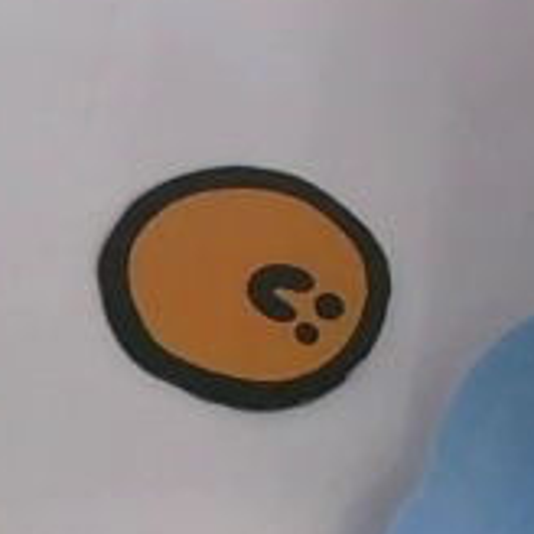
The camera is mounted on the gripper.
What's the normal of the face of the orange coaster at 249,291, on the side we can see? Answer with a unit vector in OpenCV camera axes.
x=0.20, y=-0.48, z=-0.85
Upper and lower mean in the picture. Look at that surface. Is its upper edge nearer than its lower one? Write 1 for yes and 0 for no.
0
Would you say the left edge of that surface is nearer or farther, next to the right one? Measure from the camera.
nearer
